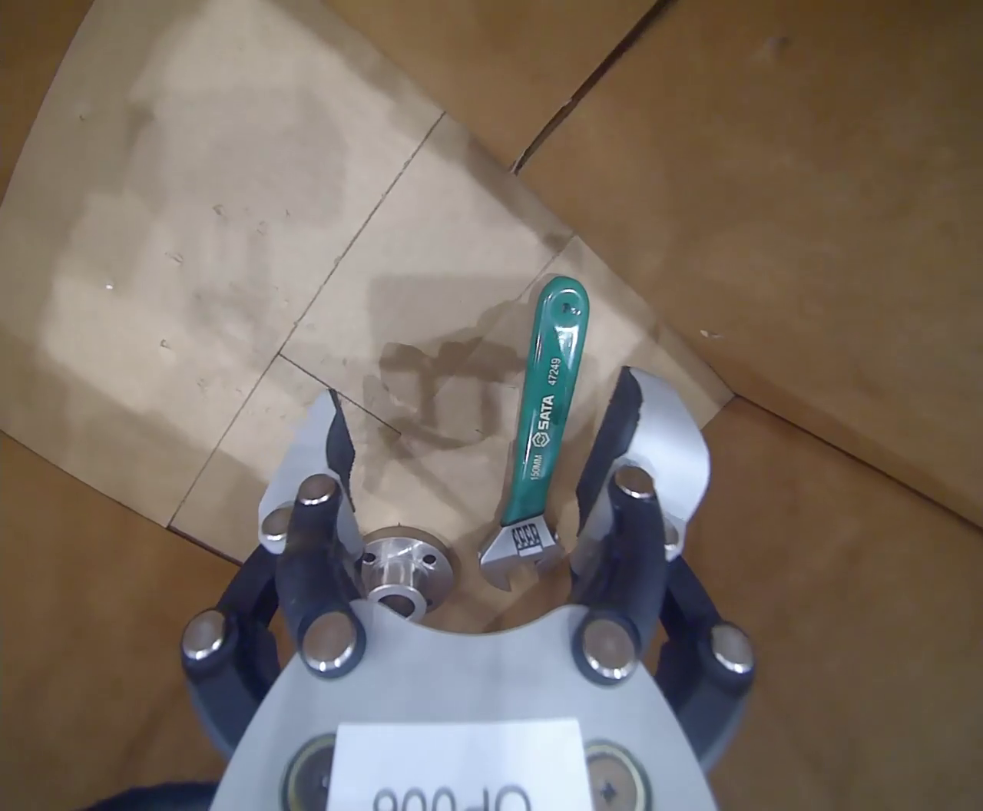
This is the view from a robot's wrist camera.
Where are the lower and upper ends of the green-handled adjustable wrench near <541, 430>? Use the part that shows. <514, 592> and <565, 277>
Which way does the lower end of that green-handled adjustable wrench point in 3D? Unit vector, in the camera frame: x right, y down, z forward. [-0.09, 0.91, 0.40]
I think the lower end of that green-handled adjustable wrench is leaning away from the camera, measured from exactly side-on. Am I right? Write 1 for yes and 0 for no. 1
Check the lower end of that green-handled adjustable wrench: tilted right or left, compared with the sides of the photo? left
